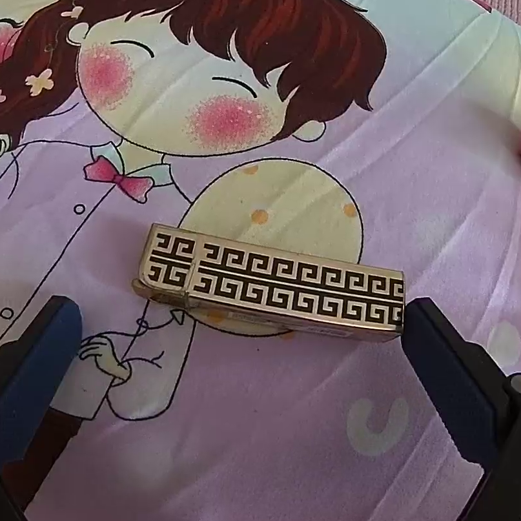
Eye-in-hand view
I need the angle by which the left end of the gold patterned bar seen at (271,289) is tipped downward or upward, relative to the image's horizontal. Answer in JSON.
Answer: {"direction": "up", "degrees": 11}
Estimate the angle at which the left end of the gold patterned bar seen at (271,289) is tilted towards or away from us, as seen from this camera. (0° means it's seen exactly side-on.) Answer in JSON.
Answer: {"direction": "towards", "degrees": 6}
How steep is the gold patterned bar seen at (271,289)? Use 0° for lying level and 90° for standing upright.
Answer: 3°.
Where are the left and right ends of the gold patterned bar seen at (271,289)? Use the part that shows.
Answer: (139,260) and (404,311)
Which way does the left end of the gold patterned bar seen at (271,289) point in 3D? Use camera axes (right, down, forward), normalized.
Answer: (-0.98, -0.20, -0.05)
